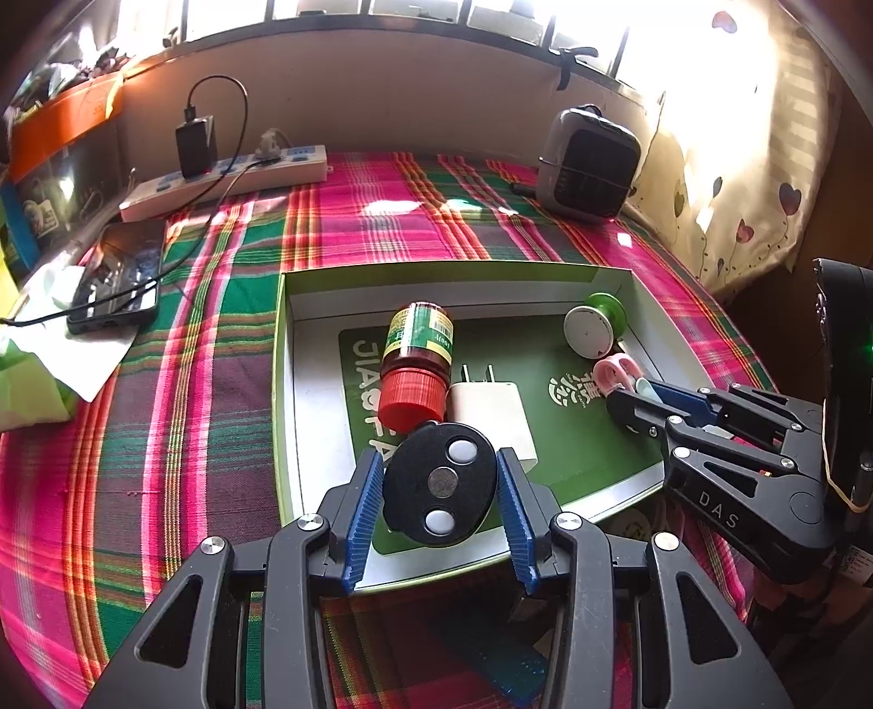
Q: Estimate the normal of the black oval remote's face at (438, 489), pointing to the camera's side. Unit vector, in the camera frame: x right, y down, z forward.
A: [-0.08, -0.41, -0.91]
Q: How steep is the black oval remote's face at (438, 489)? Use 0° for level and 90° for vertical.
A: 21 deg
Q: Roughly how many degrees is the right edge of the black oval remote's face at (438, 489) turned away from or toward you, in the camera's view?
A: 4 deg toward me
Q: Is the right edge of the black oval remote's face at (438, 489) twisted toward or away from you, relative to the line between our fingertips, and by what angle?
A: 6 deg toward me
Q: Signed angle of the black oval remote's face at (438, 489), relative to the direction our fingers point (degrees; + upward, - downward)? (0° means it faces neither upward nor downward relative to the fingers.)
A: 37
